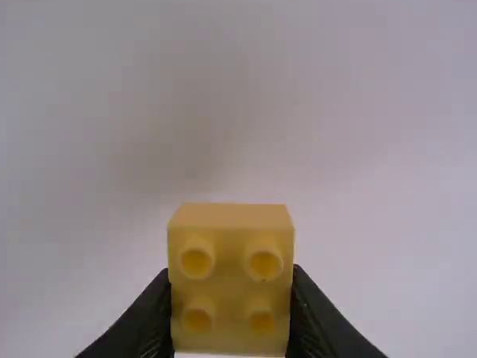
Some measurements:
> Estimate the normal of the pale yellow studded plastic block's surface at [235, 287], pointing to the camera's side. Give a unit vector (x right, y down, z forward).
x=0.02, y=0.12, z=-0.99
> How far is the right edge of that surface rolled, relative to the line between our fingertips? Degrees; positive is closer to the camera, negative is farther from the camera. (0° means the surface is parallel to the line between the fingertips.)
0
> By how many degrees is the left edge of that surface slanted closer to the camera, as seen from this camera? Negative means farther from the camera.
0
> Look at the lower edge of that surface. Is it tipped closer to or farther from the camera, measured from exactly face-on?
farther from the camera
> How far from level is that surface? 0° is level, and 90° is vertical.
15°
